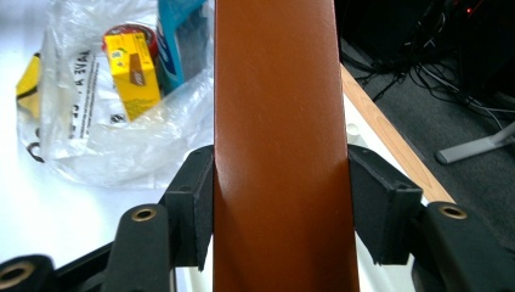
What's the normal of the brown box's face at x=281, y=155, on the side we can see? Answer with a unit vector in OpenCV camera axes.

[0.04, -0.16, -0.99]

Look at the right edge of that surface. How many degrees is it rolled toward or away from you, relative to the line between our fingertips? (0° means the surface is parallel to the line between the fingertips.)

2 degrees away from me

